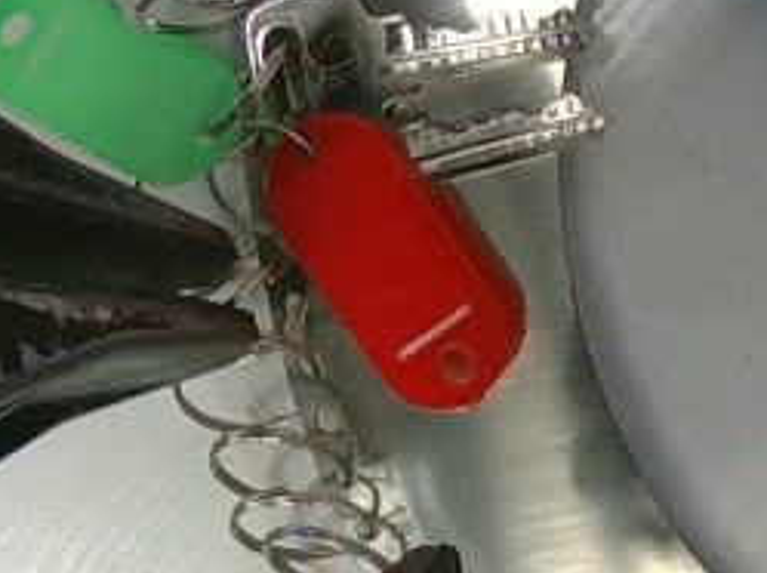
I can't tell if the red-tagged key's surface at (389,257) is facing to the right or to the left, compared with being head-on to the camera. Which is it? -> To the left
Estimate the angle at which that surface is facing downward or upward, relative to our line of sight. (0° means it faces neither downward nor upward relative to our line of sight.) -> 1 degree downward
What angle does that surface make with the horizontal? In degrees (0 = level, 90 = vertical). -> 3 degrees
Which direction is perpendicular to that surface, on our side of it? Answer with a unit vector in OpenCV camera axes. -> (-0.37, 0.04, -0.93)
